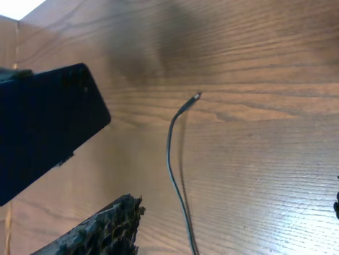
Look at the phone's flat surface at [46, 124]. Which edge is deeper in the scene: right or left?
the right edge

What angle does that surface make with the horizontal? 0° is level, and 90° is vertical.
67°

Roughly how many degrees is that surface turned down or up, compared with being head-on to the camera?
13° up

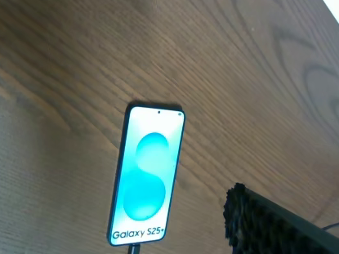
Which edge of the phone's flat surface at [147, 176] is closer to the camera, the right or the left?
the left edge

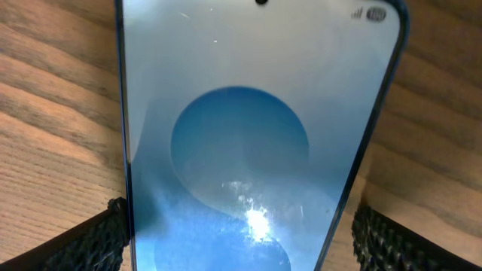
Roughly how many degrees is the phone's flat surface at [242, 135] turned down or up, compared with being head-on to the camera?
20° down

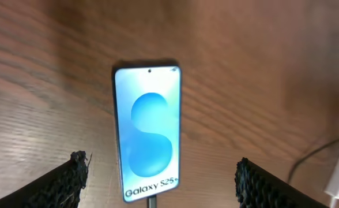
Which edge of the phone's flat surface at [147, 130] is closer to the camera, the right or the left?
the left edge

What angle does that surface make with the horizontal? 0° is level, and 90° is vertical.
1°

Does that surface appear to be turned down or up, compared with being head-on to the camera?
down

